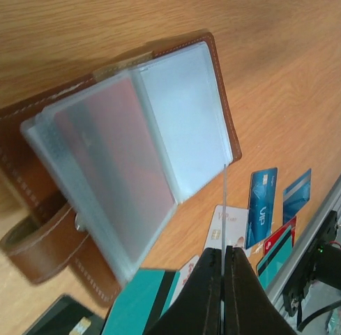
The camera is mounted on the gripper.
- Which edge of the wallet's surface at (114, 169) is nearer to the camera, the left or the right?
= Left.
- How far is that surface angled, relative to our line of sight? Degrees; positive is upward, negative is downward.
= 2
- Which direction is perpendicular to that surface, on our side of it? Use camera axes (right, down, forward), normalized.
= (0.85, -0.03, -0.53)
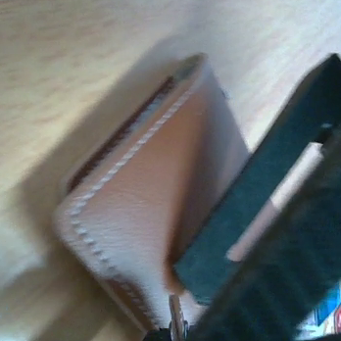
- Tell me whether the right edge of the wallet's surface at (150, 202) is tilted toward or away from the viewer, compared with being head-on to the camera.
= Away.
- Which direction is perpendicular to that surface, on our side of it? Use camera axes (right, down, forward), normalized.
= (0.74, -0.12, -0.66)
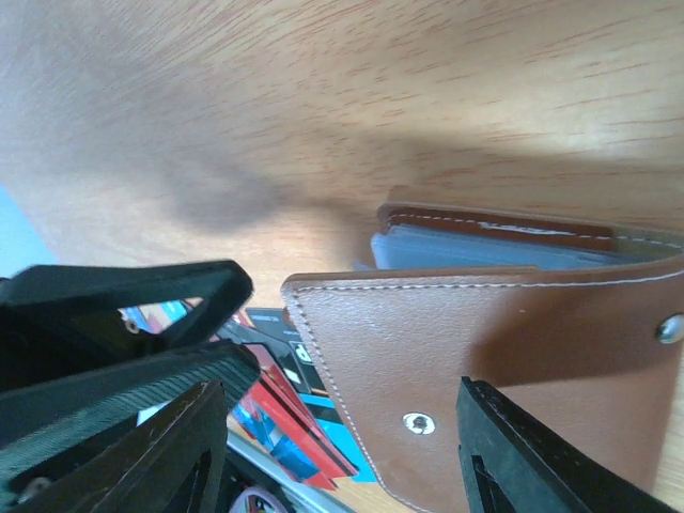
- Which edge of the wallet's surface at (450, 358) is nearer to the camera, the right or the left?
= Right.
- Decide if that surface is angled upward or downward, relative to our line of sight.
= Down.
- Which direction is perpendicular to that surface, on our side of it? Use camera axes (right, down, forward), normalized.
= (-0.36, 0.59, -0.72)
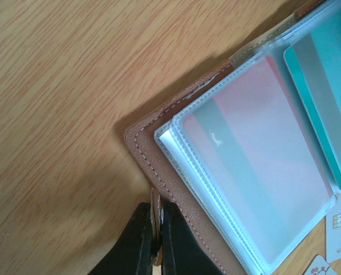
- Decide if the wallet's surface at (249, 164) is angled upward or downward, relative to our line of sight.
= Down.
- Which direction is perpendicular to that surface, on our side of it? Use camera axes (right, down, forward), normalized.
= (0.38, 0.10, -0.92)
